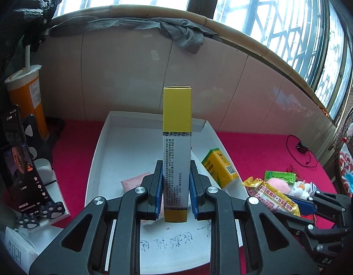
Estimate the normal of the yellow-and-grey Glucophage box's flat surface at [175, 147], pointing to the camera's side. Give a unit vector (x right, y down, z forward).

x=-0.03, y=0.10, z=-1.00

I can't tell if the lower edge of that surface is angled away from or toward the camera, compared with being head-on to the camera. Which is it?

Away

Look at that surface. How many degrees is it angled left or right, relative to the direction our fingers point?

Left by 3 deg

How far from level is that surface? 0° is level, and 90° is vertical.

56 deg

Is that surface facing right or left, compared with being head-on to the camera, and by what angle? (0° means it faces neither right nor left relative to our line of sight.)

Left by 2 deg

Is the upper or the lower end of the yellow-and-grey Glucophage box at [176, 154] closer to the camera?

Upper

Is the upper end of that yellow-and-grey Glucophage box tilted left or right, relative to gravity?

Left

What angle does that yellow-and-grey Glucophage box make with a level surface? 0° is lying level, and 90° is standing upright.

52 deg

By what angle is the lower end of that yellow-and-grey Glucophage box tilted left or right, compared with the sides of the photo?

Left by 1 deg

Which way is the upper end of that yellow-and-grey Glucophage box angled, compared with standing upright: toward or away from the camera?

Away

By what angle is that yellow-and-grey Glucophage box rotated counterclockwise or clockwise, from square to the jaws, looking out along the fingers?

0 deg

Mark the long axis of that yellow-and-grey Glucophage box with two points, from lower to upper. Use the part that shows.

[175, 222] and [177, 86]

